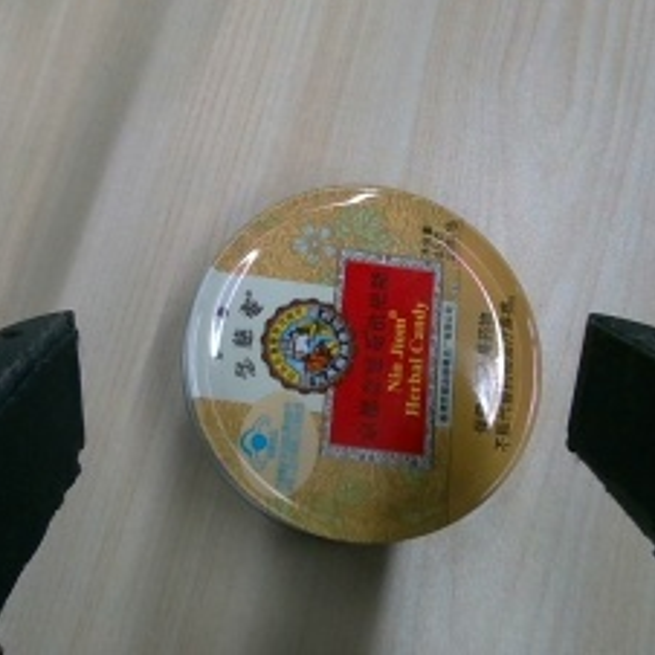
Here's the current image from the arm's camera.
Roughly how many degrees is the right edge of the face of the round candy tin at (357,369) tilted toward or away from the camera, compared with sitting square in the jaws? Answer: away from the camera by 4 degrees
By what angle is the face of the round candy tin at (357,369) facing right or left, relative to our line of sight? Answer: right by 12 degrees
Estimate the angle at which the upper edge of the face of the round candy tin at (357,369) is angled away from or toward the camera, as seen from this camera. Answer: away from the camera by 7 degrees
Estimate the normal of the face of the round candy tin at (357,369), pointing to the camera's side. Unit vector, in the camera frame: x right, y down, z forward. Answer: (0.15, -0.18, -0.97)
